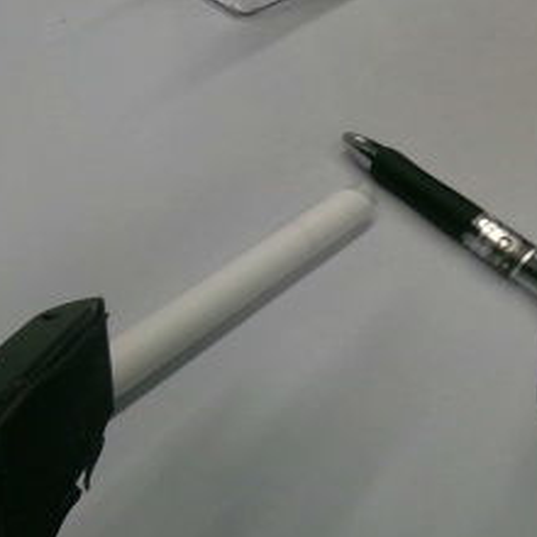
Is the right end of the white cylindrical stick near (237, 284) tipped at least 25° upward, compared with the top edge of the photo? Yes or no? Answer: Yes.
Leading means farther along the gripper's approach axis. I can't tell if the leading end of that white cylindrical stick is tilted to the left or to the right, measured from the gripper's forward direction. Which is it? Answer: Right.
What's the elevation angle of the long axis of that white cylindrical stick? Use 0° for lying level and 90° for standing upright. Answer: 1°.
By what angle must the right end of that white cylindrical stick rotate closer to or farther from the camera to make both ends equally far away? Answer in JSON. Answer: {"turn": "closer", "degrees": 19}
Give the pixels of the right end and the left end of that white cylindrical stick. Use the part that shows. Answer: (370, 193) and (102, 378)
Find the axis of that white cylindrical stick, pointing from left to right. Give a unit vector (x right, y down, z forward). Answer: x=0.77, y=-0.53, z=0.37
